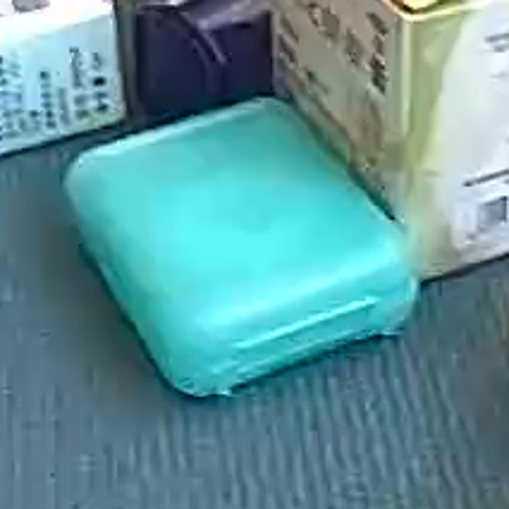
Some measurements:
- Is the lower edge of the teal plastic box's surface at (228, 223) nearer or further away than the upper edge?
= nearer
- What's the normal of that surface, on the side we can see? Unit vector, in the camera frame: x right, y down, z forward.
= x=-0.06, y=-0.73, z=-0.69
